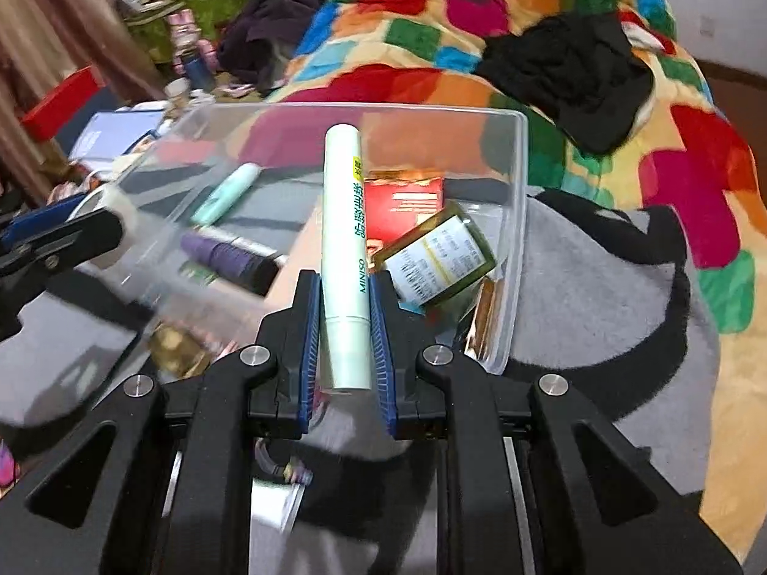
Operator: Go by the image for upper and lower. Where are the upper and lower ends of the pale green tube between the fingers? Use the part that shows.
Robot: <339, 124> and <349, 390>
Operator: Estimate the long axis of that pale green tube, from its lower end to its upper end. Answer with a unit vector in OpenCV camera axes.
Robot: [-0.09, -0.89, 0.45]
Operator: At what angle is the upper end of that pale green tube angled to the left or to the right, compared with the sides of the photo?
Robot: 2° left
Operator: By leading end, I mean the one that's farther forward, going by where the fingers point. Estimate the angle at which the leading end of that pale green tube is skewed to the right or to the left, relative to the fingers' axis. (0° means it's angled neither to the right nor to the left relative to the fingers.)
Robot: 2° left
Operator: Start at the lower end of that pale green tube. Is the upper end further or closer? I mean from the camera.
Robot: further
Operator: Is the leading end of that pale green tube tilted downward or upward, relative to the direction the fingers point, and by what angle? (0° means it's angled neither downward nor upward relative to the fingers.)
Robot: 33° up
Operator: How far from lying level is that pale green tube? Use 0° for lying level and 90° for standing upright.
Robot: 9°
